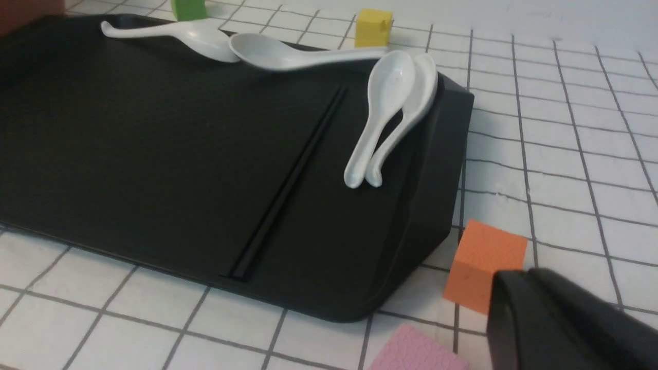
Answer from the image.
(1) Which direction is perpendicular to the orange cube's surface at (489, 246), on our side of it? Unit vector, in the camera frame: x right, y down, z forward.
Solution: x=-0.06, y=-0.70, z=-0.71
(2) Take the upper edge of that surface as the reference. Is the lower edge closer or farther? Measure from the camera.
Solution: closer
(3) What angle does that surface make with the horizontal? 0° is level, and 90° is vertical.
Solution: 3 degrees
